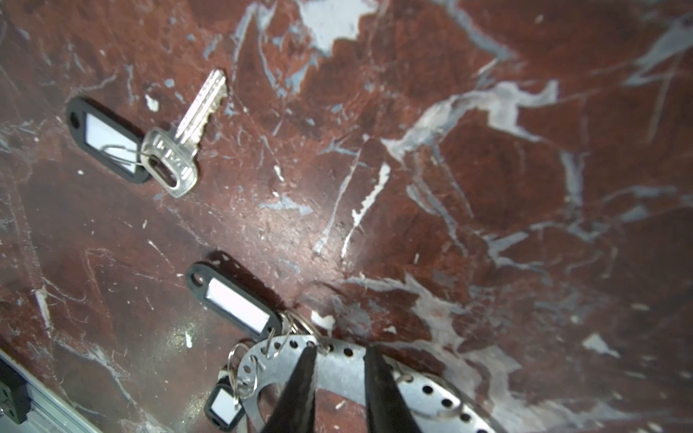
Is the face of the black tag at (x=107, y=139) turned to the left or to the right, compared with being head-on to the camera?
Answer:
Left.
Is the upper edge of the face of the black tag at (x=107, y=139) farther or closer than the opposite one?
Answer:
Closer.
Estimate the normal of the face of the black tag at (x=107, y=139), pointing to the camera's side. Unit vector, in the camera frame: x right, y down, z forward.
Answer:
(-0.28, 0.30, -0.91)
